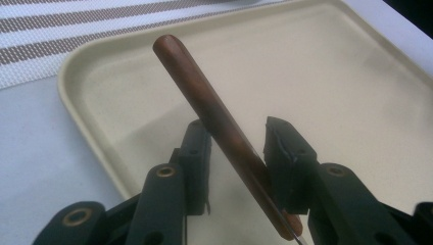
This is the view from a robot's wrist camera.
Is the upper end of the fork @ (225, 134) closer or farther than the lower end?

Closer.

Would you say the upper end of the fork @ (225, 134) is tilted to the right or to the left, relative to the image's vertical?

To the left.

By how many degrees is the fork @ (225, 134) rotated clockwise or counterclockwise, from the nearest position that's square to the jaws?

Counterclockwise by 33°.

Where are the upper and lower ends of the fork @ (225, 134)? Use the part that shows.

(162, 35) and (293, 240)

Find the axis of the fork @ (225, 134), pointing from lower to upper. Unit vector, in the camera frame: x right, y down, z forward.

(-0.53, -0.83, -0.16)

